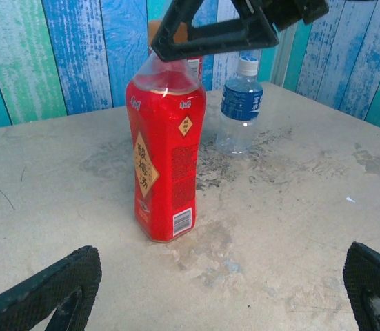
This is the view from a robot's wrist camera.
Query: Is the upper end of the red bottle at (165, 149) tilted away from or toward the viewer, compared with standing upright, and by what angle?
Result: 1 deg toward the viewer
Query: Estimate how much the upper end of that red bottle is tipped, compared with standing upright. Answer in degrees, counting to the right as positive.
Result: 2
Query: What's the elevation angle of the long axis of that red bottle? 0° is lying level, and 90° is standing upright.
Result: 88 deg
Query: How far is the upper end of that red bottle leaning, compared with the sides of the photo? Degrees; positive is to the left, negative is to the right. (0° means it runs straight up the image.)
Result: -2
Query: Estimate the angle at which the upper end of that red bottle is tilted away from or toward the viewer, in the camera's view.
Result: 36 deg toward the viewer
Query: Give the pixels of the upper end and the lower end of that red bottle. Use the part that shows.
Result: (169, 53) and (162, 241)
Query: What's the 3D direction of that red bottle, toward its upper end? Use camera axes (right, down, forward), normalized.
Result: [0.08, -0.82, -0.57]
